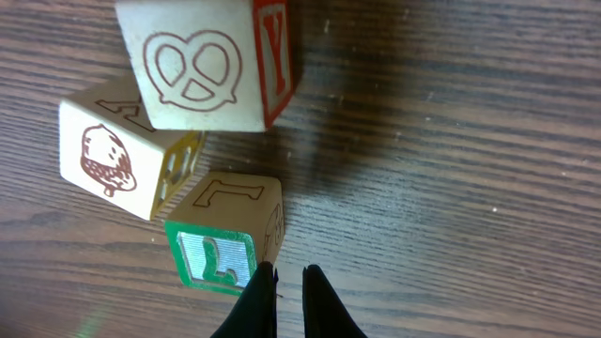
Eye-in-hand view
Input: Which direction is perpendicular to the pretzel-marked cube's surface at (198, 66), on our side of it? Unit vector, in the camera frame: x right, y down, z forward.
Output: x=-0.20, y=0.49, z=-0.85
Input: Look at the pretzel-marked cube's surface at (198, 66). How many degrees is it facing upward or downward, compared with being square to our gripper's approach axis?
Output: 5 degrees down
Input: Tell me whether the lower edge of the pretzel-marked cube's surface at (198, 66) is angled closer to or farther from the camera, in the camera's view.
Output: farther
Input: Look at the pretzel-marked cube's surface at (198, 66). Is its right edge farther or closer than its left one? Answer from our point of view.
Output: closer
